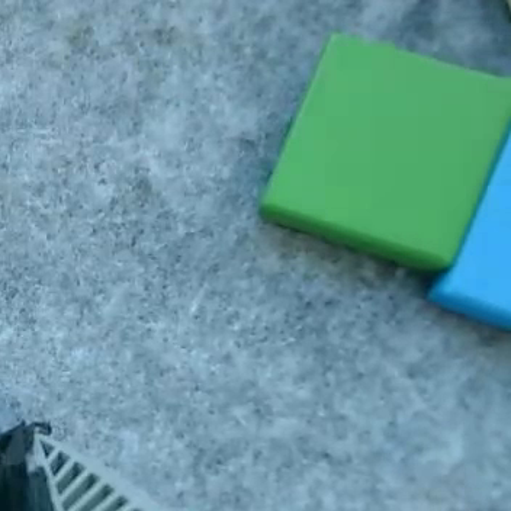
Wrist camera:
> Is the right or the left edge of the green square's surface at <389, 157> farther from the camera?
right
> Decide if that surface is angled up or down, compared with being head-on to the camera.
up
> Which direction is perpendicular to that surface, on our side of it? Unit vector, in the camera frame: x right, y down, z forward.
(0.14, -0.20, -0.97)
